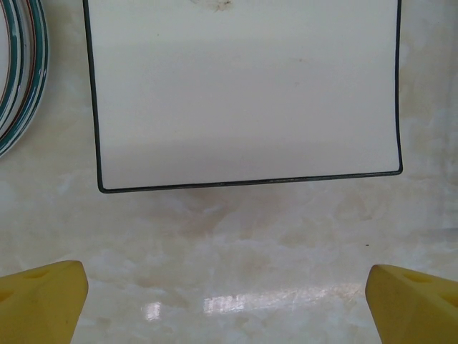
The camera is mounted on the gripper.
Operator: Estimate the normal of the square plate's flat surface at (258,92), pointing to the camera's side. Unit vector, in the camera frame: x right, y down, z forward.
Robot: x=0.07, y=0.04, z=-1.00
